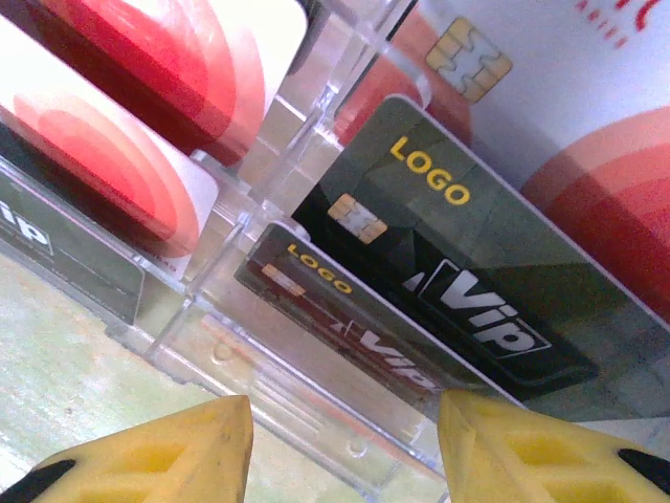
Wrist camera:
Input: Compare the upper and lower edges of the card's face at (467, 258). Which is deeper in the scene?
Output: lower
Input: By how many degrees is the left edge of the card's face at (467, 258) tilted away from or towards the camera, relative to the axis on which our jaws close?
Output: 24° away
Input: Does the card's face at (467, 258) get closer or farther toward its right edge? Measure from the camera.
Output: closer
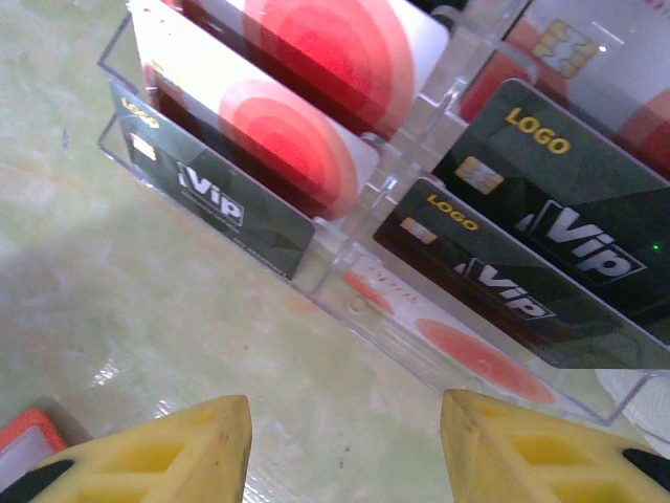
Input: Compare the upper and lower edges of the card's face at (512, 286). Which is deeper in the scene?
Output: lower
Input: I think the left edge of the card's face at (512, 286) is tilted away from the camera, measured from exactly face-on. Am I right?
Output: yes
